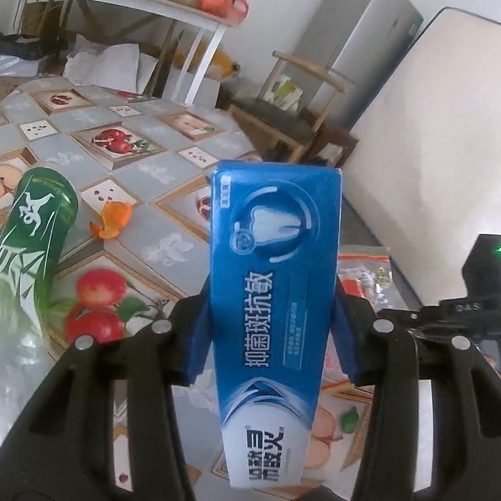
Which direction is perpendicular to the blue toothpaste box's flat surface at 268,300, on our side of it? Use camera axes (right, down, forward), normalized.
(-0.01, 0.20, -0.98)
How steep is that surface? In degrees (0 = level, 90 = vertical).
61 degrees.
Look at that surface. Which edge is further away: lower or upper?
The lower edge.
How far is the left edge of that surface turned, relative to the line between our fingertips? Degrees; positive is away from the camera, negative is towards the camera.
-3
